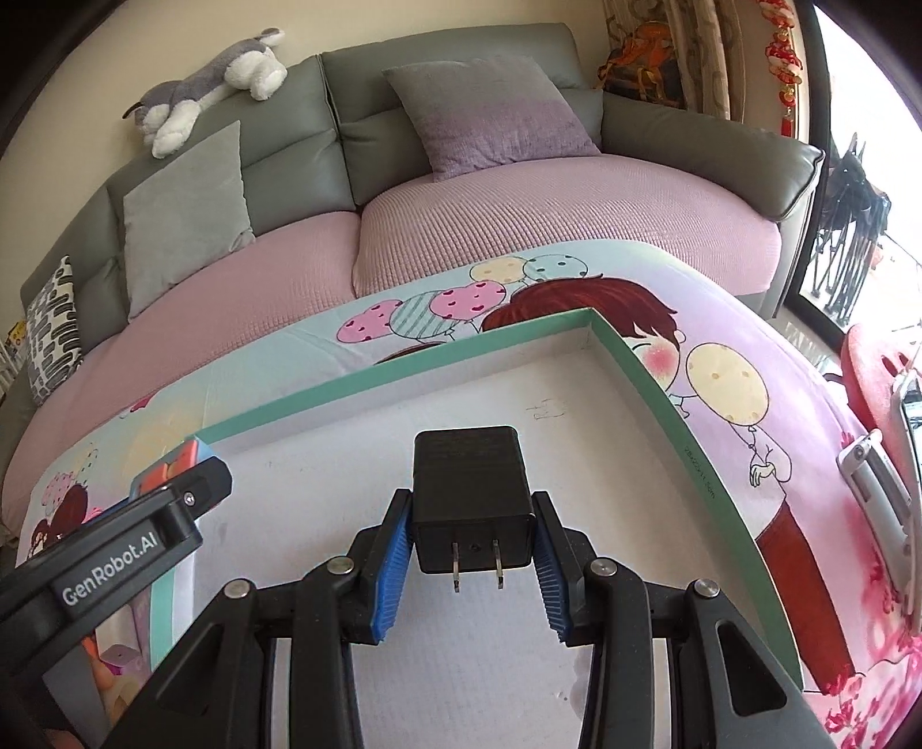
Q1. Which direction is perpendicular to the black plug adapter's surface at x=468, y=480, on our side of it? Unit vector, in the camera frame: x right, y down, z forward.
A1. [-0.06, -0.85, -0.53]

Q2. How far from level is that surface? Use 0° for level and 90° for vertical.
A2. 14°

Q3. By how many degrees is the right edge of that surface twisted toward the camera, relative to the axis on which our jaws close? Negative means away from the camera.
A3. 3

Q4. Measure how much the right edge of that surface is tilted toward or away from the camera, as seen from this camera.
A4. 3° toward

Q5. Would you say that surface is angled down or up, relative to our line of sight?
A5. Up

